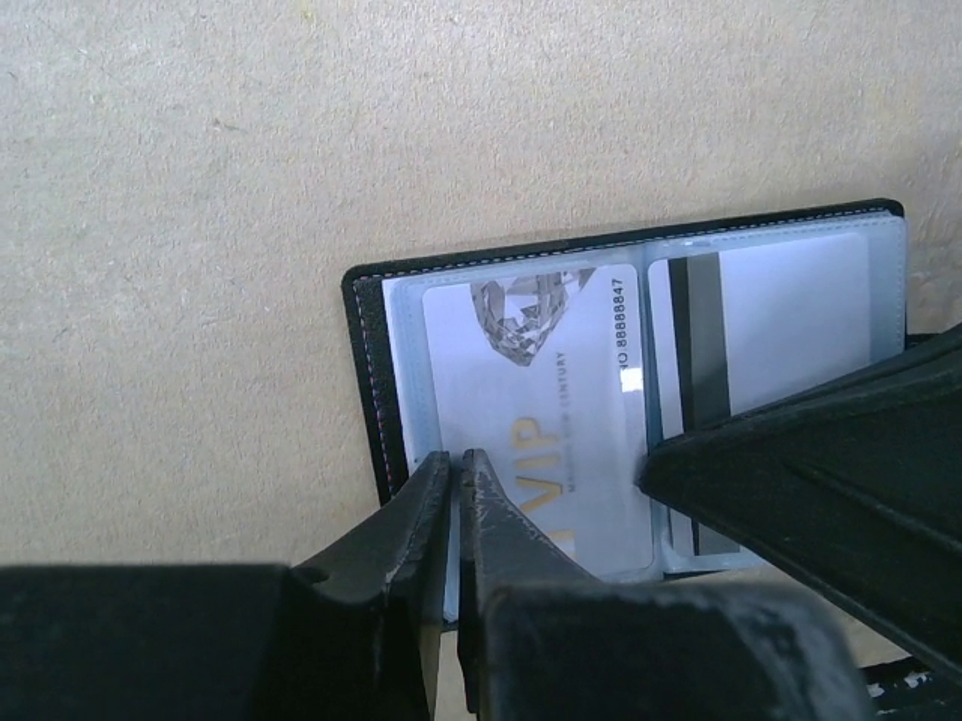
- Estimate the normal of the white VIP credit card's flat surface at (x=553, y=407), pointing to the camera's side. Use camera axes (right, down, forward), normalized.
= [0.12, 0.17, -0.98]
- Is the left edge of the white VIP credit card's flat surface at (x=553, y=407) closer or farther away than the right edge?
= closer
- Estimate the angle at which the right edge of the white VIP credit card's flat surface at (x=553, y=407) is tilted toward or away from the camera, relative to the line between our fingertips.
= away from the camera by 7°
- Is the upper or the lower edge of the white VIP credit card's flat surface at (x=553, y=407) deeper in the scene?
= the lower edge
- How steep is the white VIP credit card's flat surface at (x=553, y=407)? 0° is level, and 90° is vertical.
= 3°
